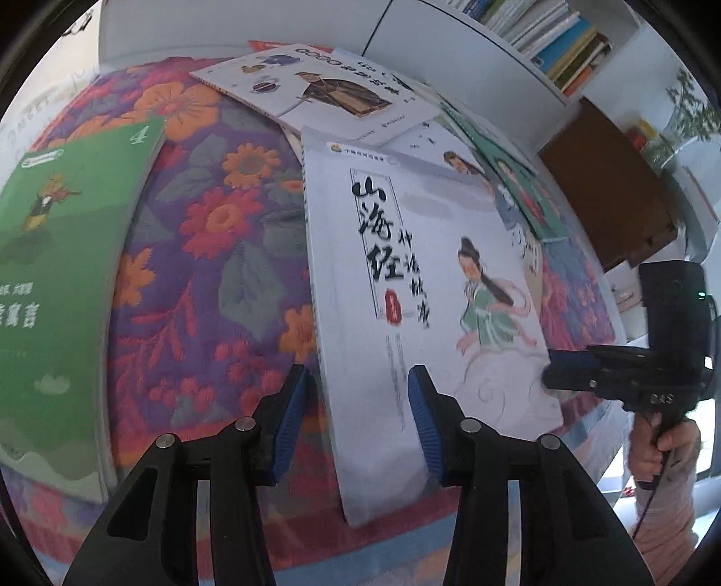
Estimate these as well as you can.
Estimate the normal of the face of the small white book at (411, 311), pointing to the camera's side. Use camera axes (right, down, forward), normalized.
(0.37, -0.35, -0.86)
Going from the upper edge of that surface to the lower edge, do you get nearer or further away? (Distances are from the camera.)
nearer
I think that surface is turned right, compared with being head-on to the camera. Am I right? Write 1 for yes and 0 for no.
1
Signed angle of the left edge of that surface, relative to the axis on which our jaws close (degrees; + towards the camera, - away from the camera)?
21
